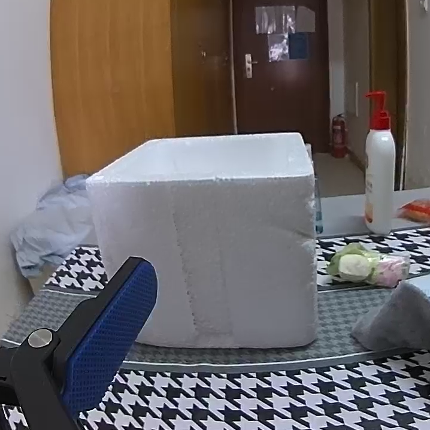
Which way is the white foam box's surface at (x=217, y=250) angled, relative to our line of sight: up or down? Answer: down
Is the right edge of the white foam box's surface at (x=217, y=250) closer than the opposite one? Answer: yep
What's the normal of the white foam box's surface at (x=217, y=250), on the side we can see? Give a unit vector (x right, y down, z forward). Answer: (-0.14, 0.38, -0.91)
